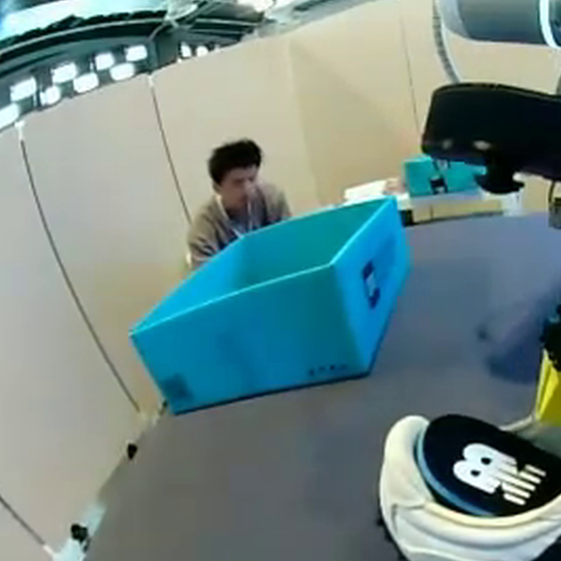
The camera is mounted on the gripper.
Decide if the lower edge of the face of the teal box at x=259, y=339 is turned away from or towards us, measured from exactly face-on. away
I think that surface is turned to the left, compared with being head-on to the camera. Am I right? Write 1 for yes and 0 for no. 1
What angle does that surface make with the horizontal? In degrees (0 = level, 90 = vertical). 88°
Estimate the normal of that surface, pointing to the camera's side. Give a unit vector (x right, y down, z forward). [-0.34, 0.40, -0.85]
